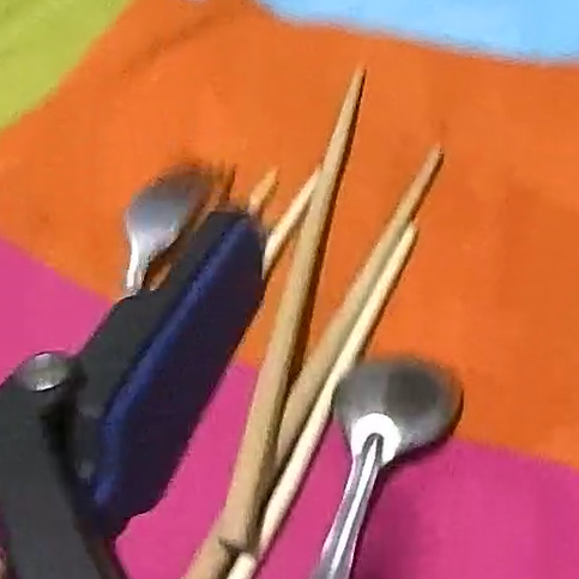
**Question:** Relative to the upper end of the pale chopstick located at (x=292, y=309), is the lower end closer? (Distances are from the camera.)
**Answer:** yes

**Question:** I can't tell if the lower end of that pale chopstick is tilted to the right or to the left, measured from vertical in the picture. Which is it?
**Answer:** left

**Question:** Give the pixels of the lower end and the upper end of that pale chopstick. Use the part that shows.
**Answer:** (x=235, y=547) and (x=362, y=69)

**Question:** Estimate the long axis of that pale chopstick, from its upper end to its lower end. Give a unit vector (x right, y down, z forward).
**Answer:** x=-0.23, y=0.75, z=-0.62

